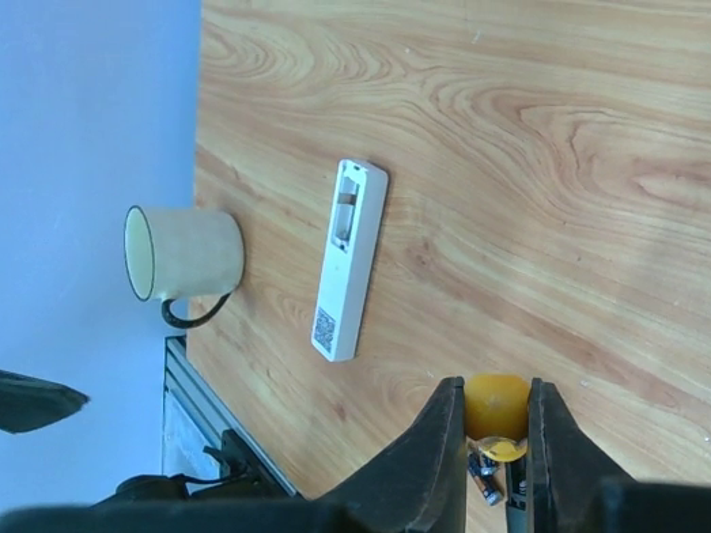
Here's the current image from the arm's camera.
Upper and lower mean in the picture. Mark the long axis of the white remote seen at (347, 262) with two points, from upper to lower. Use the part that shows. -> (364, 162) and (331, 361)
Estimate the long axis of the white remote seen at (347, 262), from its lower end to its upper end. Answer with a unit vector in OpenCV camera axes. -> [0.17, -0.94, -0.29]
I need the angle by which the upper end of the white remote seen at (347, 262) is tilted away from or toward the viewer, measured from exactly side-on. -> toward by 17 degrees
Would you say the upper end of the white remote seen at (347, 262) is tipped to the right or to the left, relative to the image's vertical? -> right
